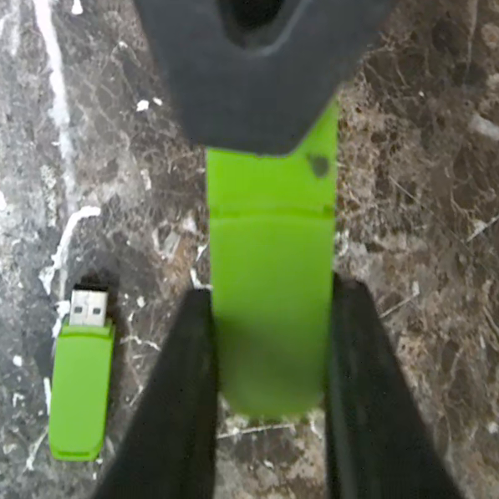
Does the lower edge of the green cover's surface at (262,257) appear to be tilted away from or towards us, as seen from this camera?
away
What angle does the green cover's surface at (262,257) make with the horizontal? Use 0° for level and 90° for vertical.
12 deg
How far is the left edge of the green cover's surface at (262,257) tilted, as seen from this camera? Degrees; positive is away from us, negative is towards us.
-2
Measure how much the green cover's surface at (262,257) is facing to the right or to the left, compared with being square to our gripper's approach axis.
3 deg right
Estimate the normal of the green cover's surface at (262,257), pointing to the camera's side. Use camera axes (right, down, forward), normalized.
[0.00, 0.61, -0.79]
